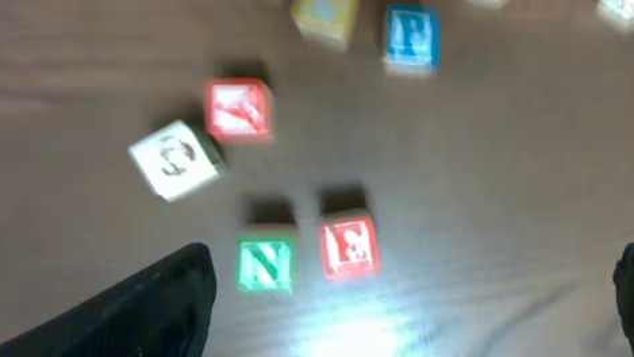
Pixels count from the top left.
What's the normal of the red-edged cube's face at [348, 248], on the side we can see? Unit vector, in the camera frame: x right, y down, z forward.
[-0.01, 0.09, -1.00]
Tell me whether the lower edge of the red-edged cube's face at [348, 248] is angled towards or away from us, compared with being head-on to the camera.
Away.
